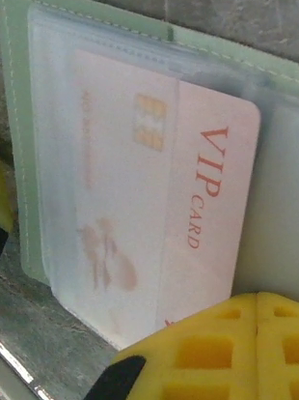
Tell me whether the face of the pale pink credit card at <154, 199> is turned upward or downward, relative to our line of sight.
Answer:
Downward.
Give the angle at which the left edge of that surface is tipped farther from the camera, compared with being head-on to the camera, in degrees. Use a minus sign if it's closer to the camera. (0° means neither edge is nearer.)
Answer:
46
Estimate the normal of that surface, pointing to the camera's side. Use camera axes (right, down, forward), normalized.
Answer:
(-0.70, 0.30, -0.65)
